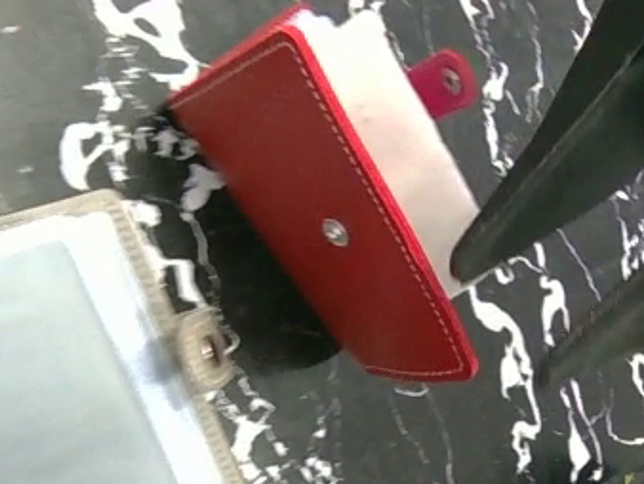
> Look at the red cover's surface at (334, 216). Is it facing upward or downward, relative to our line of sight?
Downward.
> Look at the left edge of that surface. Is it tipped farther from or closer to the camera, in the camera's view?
Farther from the camera.
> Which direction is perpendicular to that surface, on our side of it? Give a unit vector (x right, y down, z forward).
(-0.64, 0.51, -0.57)
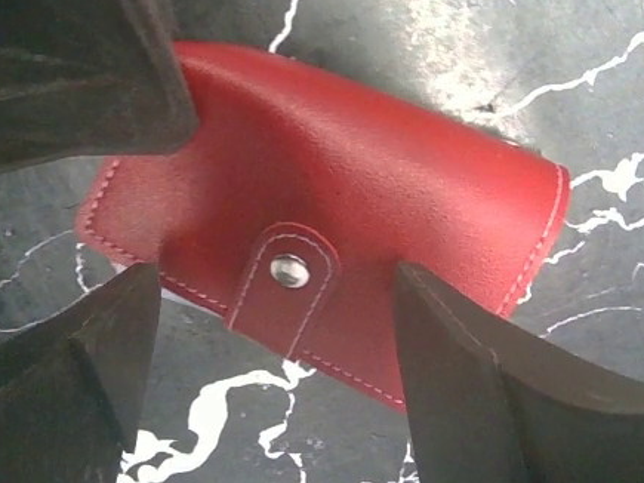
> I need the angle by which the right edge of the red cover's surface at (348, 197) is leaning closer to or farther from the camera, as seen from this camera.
Closer to the camera by 2 deg.
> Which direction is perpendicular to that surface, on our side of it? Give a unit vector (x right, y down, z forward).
(-0.07, 0.28, -0.96)
